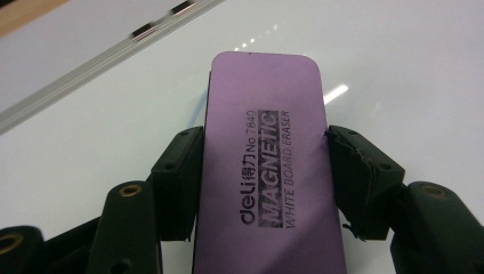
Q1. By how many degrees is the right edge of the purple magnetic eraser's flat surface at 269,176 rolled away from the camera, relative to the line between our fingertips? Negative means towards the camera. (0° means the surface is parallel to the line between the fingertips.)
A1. 3

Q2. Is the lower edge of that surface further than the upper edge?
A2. No.

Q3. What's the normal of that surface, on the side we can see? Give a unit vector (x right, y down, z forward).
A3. [0.05, -0.40, -0.92]

